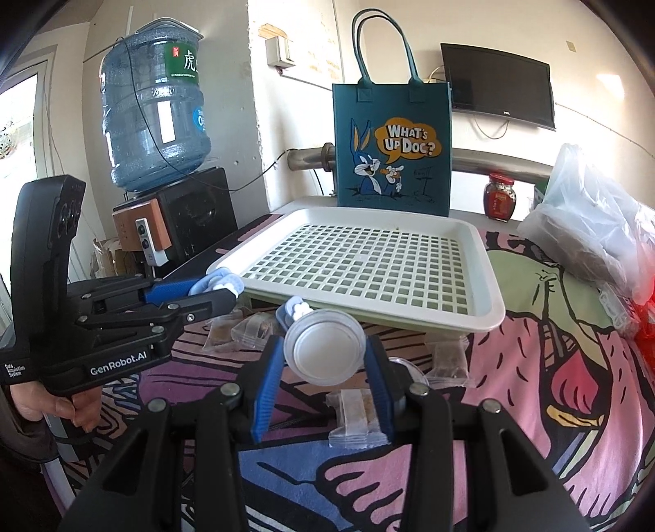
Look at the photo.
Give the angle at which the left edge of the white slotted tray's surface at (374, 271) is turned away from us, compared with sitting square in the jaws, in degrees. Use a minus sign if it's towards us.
5

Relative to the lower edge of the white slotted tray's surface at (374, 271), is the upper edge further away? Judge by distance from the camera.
Yes

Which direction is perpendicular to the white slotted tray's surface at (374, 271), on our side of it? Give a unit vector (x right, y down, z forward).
[-0.08, -0.87, -0.49]

